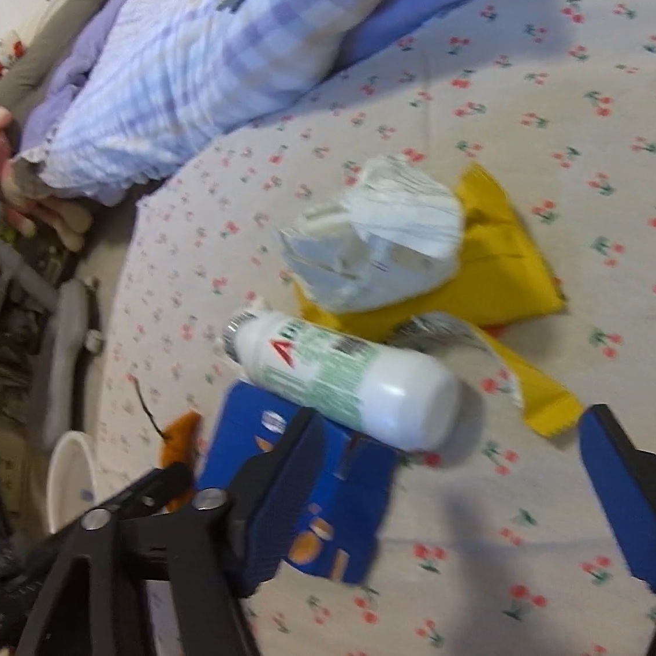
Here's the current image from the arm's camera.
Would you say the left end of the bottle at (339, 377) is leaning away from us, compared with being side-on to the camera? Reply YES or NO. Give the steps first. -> Ends: left (225, 328); right (456, 420)
Axis, right to left (right, down, forward): x=-0.76, y=-0.25, z=0.60
Result: YES
